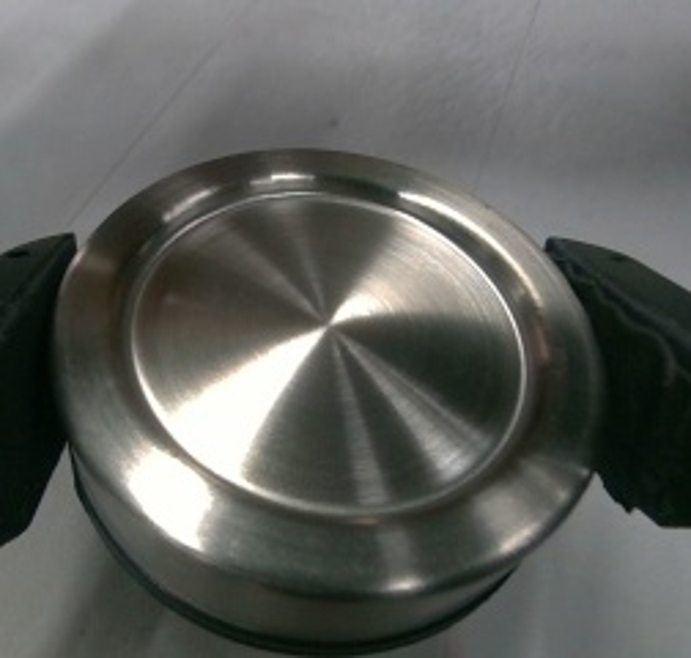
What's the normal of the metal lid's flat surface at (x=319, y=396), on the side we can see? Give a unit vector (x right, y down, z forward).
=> (0.16, -0.57, -0.81)
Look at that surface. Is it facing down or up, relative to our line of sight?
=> Up.
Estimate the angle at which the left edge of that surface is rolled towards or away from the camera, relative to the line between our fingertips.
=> Towards the camera by 3°.
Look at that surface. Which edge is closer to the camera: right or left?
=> The left edge.
